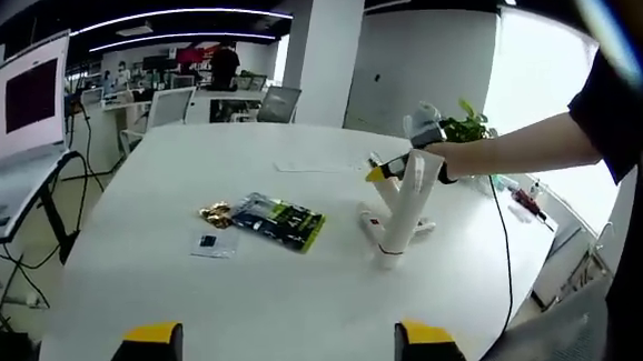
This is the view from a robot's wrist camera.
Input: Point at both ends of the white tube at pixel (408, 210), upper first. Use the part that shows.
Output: (429, 152) and (382, 266)
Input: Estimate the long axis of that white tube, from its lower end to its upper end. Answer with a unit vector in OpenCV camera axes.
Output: (0.19, -0.91, -0.37)
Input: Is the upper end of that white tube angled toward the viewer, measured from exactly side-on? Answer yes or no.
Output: Yes
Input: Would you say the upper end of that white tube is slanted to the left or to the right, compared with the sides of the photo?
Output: To the right
